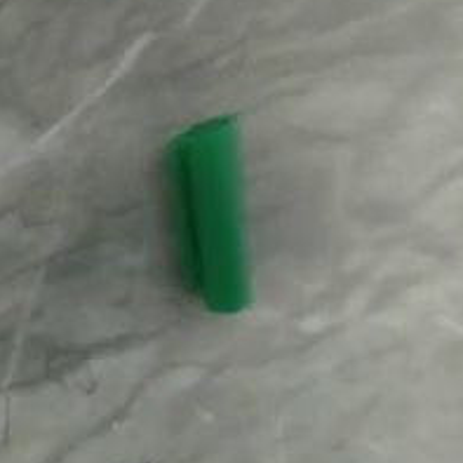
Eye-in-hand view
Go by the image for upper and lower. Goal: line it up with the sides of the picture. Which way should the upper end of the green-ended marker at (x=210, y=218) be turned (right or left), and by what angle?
turn it right by 8°
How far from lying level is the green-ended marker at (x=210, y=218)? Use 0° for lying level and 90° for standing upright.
2°
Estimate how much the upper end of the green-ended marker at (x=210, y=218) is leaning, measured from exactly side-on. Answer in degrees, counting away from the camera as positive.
-17
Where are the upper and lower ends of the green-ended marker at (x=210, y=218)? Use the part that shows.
(x=196, y=120) and (x=224, y=313)
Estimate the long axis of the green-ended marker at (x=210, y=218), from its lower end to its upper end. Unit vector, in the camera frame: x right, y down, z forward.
[-0.12, -0.94, -0.31]
